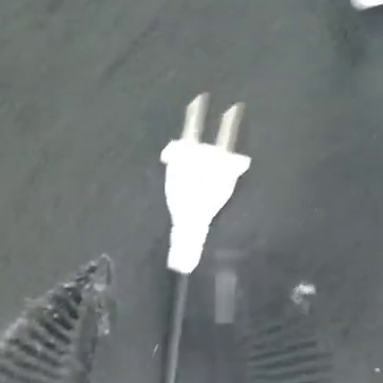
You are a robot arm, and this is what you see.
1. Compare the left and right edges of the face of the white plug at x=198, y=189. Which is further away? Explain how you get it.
Normal (right, down, forward): [0.26, 0.14, -0.96]
Result: the right edge
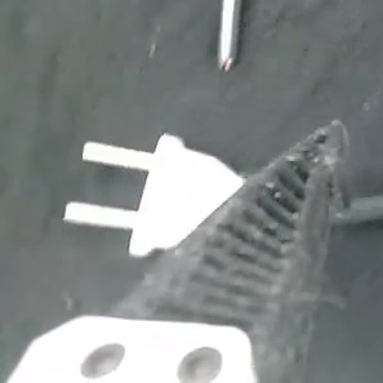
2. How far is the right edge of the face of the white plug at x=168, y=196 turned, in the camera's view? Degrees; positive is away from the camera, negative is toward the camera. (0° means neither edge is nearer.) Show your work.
Normal (right, down, forward): [-0.06, 0.06, -1.00]
Result: -5
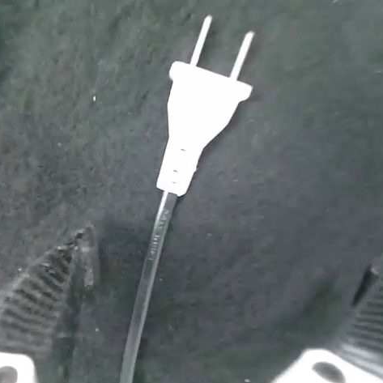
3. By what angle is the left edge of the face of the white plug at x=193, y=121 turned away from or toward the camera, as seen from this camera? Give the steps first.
Normal (right, down, forward): [0.21, 0.21, -0.96]
Result: toward the camera by 12°
